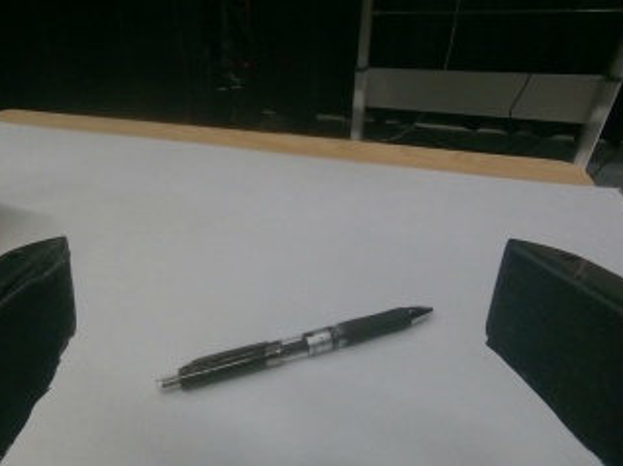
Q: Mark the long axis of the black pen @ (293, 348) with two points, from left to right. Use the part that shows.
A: (157, 384) and (432, 310)
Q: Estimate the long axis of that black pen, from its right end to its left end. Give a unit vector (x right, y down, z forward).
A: [-0.92, 0.20, -0.34]
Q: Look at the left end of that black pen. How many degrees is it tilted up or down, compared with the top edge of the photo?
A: Down by 15 degrees.
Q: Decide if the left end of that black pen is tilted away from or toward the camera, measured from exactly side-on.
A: Toward the camera.
